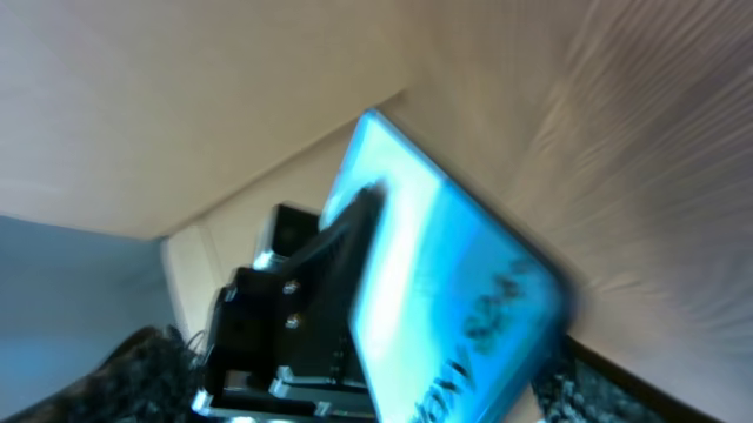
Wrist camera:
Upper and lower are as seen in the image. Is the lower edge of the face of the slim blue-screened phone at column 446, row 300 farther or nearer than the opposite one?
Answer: nearer
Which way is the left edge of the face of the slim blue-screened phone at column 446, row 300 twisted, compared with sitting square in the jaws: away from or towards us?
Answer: away
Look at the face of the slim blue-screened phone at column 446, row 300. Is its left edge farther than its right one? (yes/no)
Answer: yes
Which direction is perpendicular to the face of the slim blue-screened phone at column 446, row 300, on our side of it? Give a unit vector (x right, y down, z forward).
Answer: (-0.86, -0.25, -0.44)
